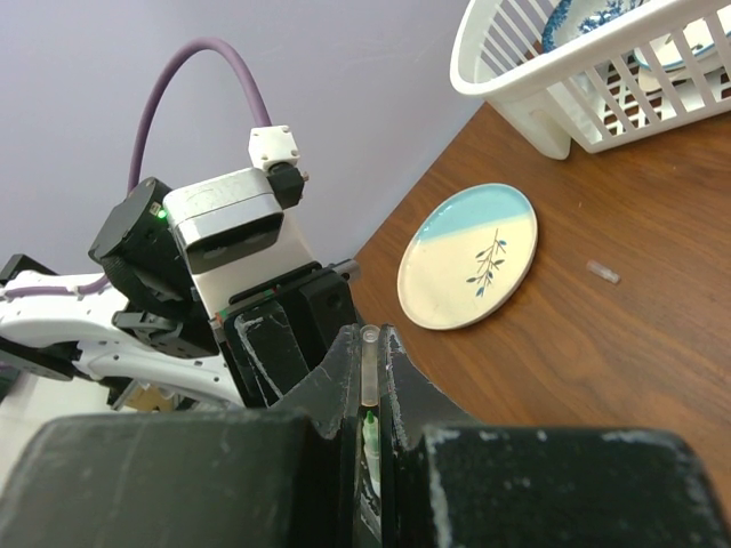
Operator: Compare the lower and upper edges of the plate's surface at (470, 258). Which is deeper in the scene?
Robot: The upper edge.
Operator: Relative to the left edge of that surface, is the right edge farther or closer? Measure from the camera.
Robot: Closer.
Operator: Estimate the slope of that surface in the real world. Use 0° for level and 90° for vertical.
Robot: 1 deg.
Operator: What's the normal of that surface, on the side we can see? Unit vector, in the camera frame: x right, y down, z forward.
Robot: [-0.71, -0.45, -0.55]
